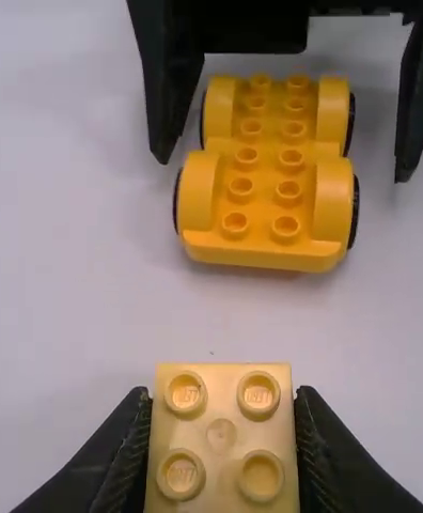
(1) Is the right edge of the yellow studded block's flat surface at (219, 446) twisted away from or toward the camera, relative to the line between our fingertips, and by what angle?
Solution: toward by 3 degrees
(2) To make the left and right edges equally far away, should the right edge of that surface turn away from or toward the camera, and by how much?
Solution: turn it away from the camera by 2 degrees
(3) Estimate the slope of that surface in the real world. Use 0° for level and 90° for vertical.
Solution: 3 degrees
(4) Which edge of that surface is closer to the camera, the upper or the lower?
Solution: lower
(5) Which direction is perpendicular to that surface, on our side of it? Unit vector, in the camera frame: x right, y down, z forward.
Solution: x=-0.06, y=-0.55, z=-0.84
